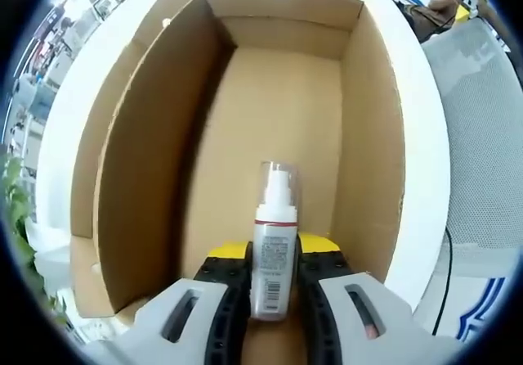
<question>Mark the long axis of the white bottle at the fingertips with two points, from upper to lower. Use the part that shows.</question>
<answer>(281, 162) and (266, 320)</answer>
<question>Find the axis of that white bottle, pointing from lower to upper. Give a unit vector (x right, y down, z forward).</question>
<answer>[0.10, -0.97, 0.21]</answer>
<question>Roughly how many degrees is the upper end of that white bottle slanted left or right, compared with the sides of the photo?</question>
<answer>Right by 6°</answer>
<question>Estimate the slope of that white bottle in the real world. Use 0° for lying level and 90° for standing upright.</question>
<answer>9°</answer>
